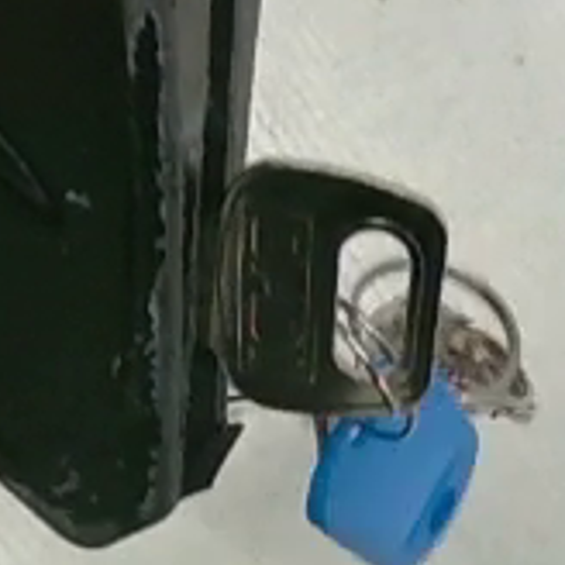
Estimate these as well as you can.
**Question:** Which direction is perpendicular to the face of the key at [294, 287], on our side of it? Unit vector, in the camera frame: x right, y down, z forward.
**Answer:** (-0.18, 0.47, -0.87)

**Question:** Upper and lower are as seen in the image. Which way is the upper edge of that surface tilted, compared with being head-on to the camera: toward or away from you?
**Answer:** Toward

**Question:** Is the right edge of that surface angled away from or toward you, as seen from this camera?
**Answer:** Toward

